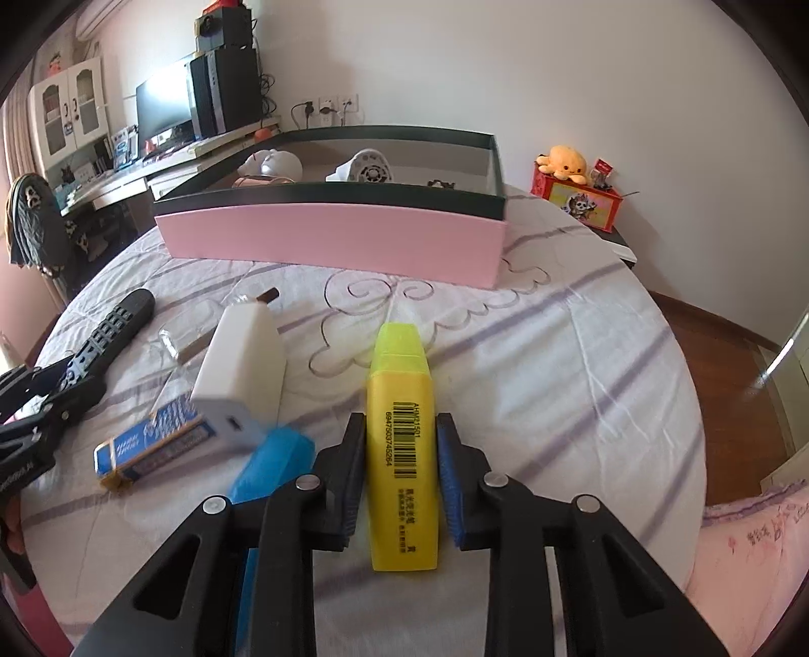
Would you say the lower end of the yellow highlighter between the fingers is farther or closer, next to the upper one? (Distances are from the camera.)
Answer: Closer.
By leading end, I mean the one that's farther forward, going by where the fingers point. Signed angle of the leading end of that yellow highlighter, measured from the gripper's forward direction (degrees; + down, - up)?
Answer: -44
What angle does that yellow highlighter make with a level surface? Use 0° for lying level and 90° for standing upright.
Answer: 10°.
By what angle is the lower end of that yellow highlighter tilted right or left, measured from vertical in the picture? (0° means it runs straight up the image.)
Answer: 1° right.
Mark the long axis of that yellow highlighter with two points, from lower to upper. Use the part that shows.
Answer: (403, 571) and (400, 322)
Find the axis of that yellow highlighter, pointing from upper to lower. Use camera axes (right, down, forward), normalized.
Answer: [0.02, 0.82, -0.57]
